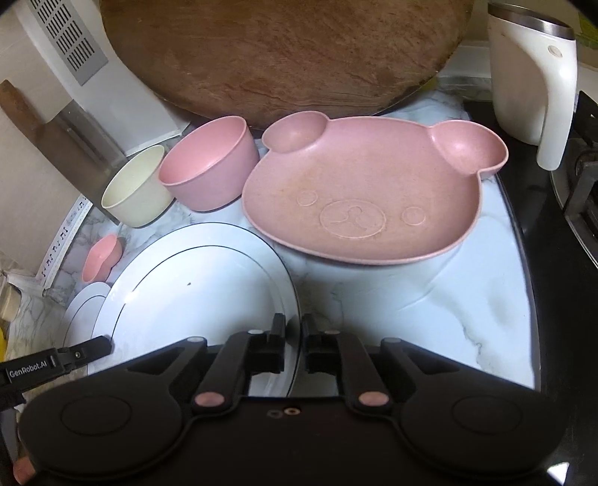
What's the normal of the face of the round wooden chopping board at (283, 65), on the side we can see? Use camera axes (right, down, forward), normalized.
x=-0.06, y=0.84, z=-0.54
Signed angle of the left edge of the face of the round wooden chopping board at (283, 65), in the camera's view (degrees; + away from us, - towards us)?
6
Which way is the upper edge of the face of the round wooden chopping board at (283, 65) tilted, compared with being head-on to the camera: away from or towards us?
towards
